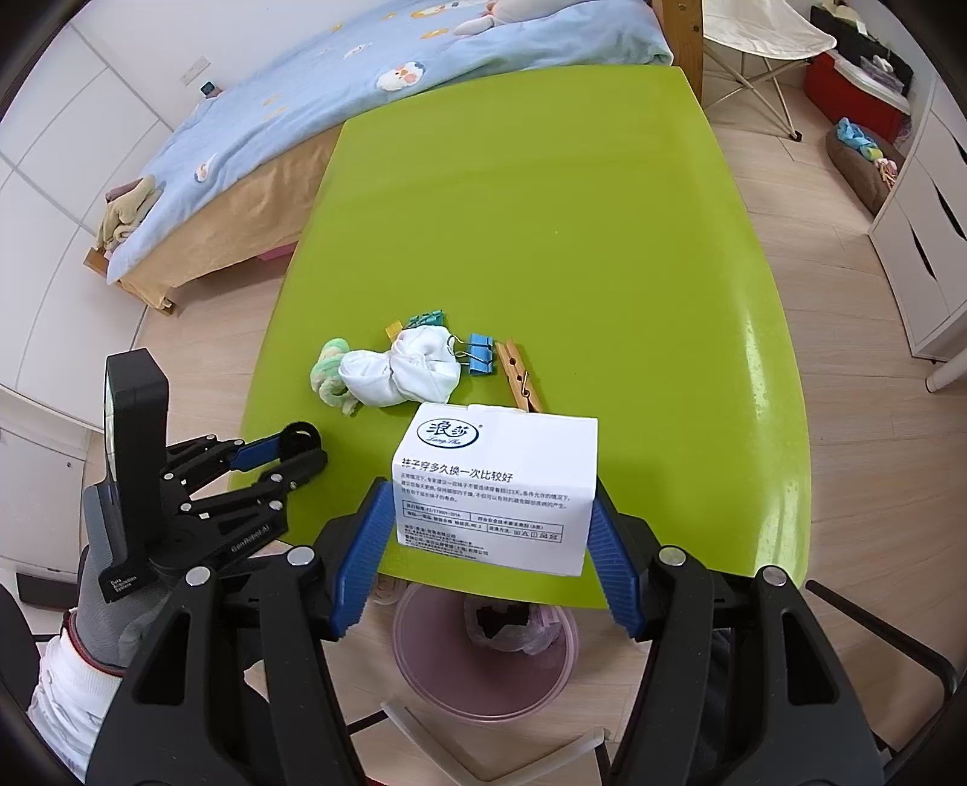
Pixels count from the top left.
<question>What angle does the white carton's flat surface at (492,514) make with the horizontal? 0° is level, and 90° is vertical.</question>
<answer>32 degrees</answer>
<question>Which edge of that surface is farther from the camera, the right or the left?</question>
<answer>left</answer>
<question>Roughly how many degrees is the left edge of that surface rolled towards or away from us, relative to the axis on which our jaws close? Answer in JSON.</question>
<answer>{"direction": "away", "degrees": 15}</answer>
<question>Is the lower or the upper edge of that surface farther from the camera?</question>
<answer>lower</answer>
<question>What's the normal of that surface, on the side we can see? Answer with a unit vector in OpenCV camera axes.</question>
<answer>[-0.25, 0.24, -0.94]</answer>
